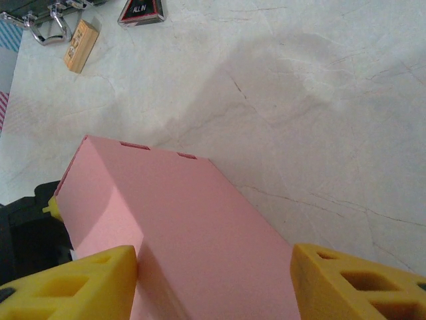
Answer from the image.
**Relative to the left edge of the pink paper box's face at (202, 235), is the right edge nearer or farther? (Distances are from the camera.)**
Farther

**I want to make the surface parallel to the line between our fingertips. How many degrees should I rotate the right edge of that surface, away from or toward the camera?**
Turn it toward the camera by 33 deg

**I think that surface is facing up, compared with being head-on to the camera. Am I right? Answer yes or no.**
Yes

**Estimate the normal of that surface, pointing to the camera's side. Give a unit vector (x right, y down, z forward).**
[0.54, -0.78, -0.31]

